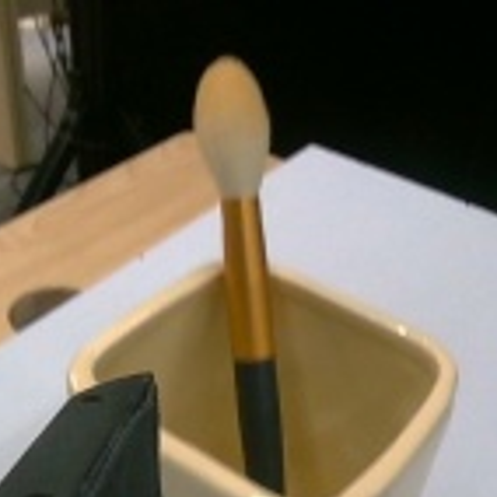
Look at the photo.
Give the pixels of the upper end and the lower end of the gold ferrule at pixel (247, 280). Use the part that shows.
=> (241, 198) and (253, 359)
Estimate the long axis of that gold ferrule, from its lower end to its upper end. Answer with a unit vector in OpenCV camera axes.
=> (-0.07, -0.99, 0.13)
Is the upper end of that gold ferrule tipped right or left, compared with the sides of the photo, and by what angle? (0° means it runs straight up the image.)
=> 4 deg left.
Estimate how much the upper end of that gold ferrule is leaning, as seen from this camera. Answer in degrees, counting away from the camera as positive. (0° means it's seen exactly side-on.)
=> 5
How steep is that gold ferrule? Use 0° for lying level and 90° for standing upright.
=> 50 deg.
